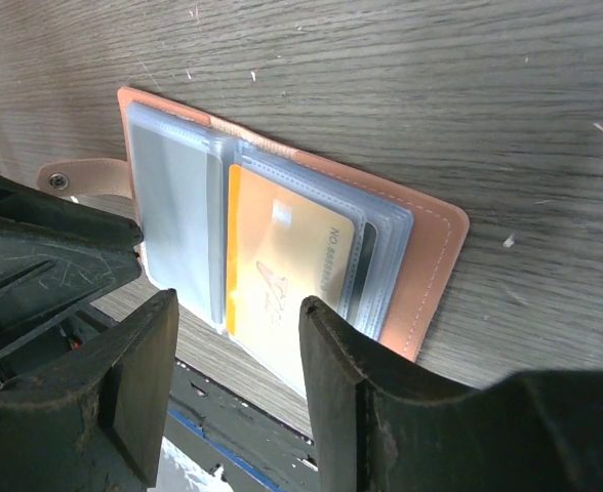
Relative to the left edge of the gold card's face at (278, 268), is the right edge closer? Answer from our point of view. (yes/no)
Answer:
yes
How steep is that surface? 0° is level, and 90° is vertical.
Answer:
0 degrees
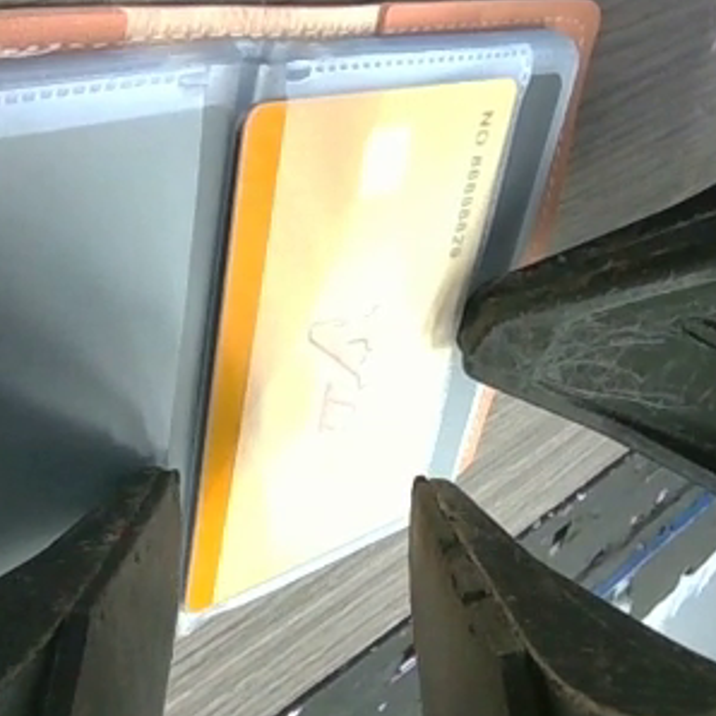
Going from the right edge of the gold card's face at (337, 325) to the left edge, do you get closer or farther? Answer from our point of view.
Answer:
closer
